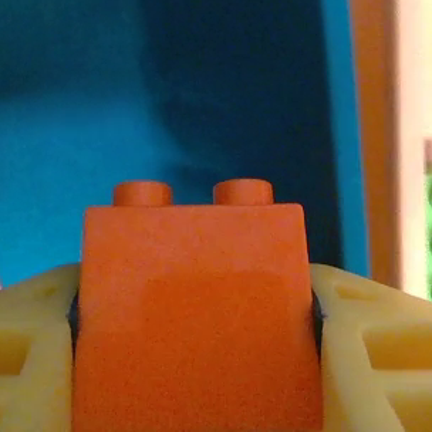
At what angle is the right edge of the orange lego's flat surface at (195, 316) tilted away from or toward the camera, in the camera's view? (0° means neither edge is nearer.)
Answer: 6 deg away from the camera
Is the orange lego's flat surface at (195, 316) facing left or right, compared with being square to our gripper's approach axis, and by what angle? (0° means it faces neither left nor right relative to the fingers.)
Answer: 8 deg right
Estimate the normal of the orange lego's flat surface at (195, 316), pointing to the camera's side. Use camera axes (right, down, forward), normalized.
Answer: [0.14, -0.12, -0.98]
